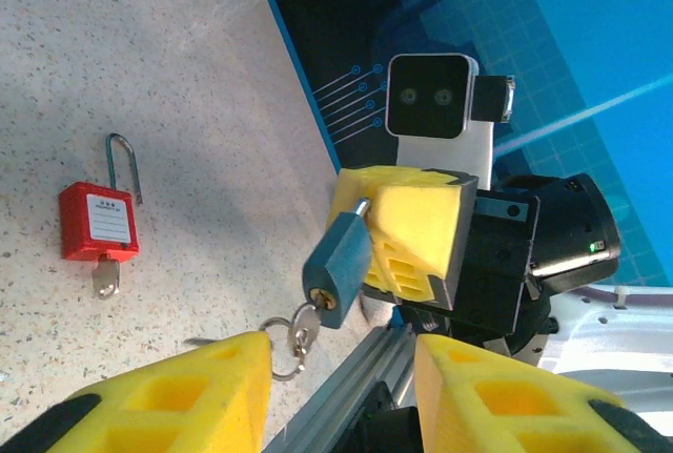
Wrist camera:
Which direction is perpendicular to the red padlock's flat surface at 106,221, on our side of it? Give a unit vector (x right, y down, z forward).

(0.84, -0.38, -0.38)

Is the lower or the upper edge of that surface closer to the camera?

Lower.

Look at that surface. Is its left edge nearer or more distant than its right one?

Nearer.

